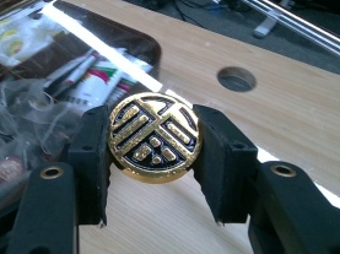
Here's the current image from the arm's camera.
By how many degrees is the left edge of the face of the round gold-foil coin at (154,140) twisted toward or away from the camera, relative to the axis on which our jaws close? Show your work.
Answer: Normal (right, down, forward): [0.05, -0.41, -0.91]
Line between the fingertips: [0.99, 0.00, 0.16]
Result: Away by 6 deg
